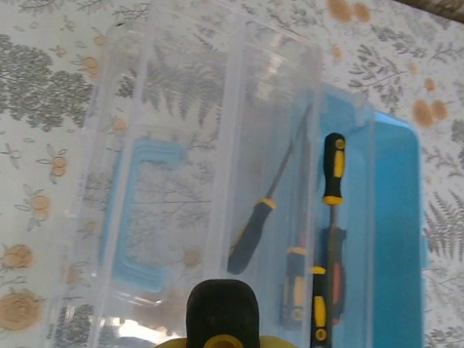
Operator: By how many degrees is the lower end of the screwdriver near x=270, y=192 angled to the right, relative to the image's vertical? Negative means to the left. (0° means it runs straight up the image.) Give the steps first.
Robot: Ends: lower x=232, y=273; upper x=311, y=106
Result: -25
